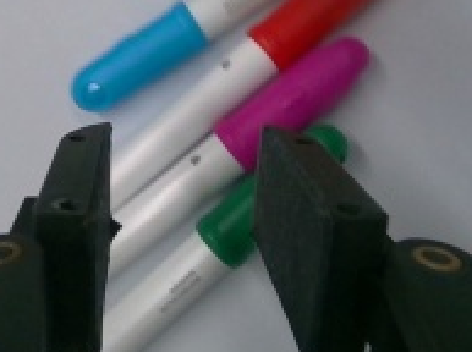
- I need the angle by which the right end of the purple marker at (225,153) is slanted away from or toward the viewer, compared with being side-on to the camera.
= Toward the viewer by 4°.
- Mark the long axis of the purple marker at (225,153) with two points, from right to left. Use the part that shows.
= (359,40) and (99,259)
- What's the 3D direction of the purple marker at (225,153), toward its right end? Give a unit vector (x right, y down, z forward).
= x=0.76, y=-0.64, z=-0.08
